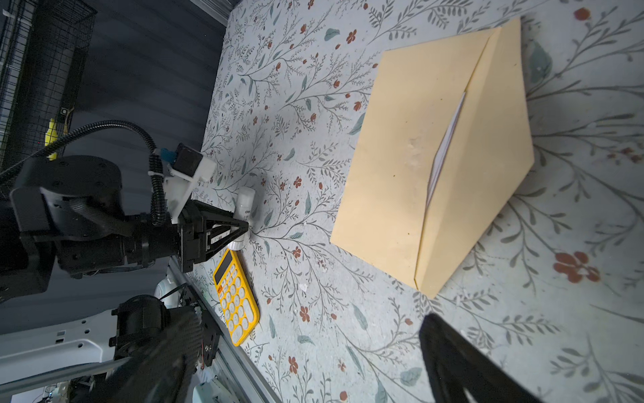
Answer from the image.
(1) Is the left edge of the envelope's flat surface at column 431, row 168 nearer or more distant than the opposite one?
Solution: more distant
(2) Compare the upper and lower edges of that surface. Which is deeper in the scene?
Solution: upper
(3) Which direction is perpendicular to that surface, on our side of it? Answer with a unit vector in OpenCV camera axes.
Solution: [-0.66, -0.15, -0.74]
